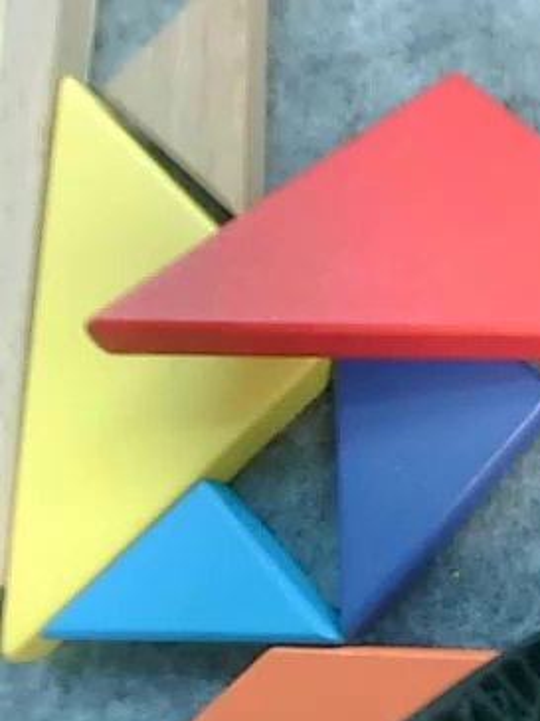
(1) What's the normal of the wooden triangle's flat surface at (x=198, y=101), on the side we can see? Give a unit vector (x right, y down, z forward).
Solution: x=-0.44, y=-0.26, z=-0.86
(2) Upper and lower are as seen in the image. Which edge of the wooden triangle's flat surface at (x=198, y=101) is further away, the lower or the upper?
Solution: the upper edge
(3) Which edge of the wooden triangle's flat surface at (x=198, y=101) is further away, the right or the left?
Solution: the left edge
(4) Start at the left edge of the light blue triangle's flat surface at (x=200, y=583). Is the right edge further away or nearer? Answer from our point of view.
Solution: nearer
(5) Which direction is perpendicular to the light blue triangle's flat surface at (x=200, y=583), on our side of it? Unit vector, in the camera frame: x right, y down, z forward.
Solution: x=-0.45, y=-0.29, z=-0.85
